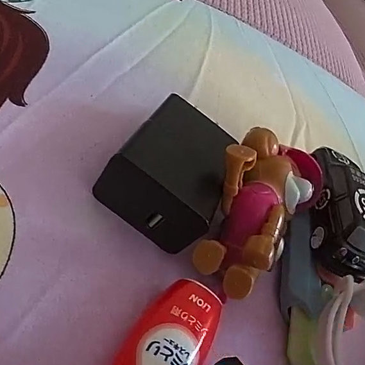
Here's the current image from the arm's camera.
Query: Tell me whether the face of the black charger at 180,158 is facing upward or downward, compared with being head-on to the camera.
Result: up
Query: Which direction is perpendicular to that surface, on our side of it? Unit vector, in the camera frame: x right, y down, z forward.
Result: (0.48, -0.53, -0.70)
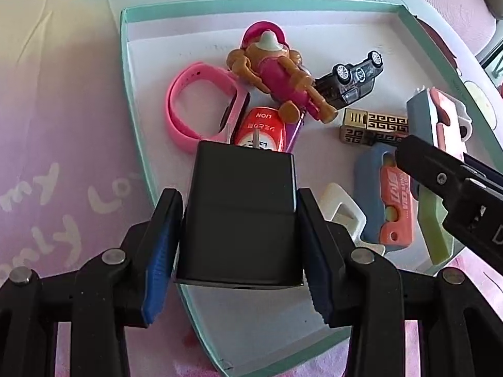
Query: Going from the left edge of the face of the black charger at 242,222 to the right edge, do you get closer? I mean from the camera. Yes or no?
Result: no
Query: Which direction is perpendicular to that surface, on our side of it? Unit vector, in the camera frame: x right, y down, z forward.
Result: (0.19, -0.35, -0.92)
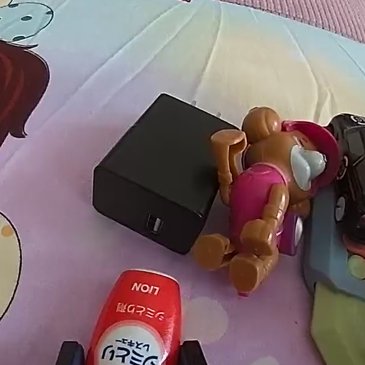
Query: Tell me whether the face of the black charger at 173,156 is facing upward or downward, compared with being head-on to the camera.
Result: up
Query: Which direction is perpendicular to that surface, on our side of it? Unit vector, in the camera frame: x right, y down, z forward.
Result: (0.21, -0.60, -0.77)
